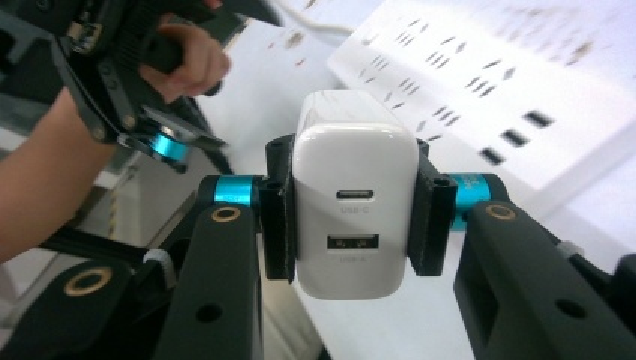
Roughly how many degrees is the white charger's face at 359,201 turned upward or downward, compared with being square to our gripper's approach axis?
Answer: 7 degrees down.
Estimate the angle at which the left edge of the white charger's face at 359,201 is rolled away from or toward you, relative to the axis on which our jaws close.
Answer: 1 degree toward.
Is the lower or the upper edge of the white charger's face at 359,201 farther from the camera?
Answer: Lower.
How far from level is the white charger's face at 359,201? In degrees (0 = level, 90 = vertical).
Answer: 64 degrees.
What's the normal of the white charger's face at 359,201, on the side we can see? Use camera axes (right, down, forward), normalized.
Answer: x=0.02, y=0.42, z=-0.91
